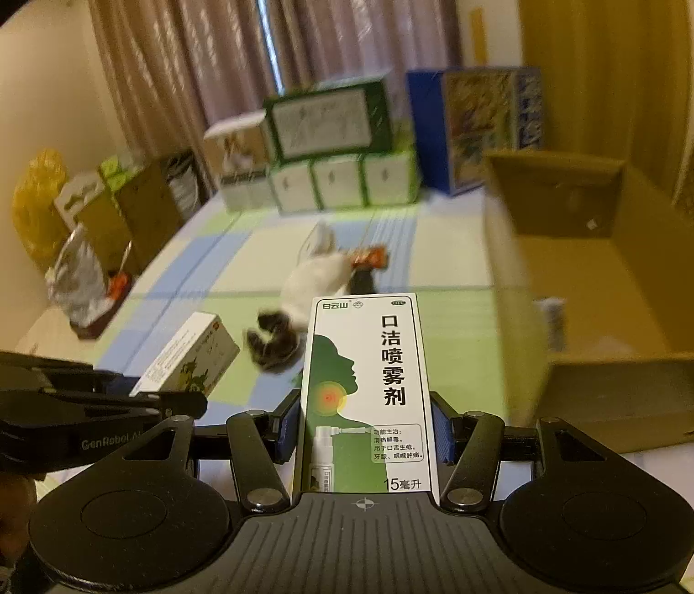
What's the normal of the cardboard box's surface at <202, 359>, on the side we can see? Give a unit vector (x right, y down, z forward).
(0.85, 0.08, -0.52)
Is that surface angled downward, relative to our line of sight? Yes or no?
Yes
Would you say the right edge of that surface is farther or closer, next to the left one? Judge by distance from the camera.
Farther
